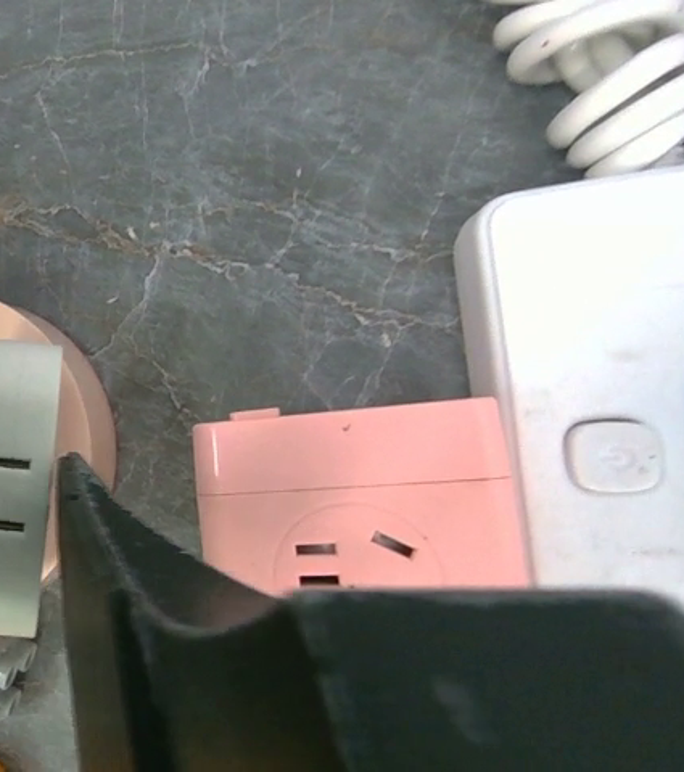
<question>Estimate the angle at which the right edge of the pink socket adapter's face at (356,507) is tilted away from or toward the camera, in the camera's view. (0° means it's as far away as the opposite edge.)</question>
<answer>Away by 4 deg</answer>
